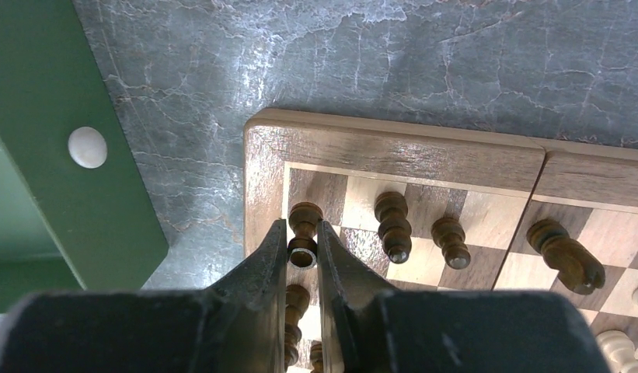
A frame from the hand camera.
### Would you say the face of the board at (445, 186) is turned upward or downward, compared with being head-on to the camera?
down

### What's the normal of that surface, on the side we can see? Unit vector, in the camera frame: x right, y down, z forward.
[-0.12, 0.42, -0.90]

